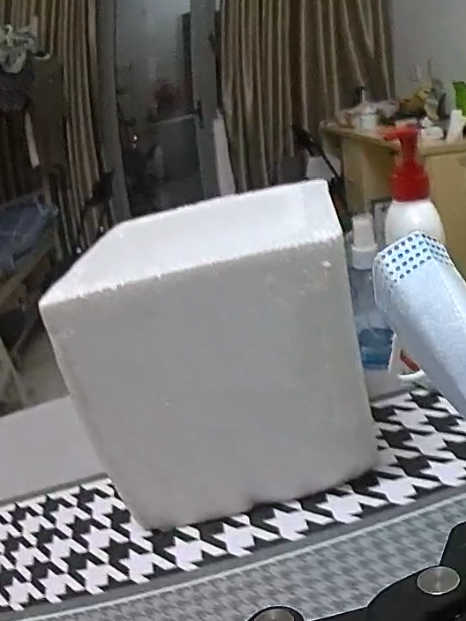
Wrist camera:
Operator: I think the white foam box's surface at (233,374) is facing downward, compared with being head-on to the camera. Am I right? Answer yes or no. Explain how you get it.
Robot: Normal (right, down, forward): (-0.06, 0.41, -0.91)
Result: yes
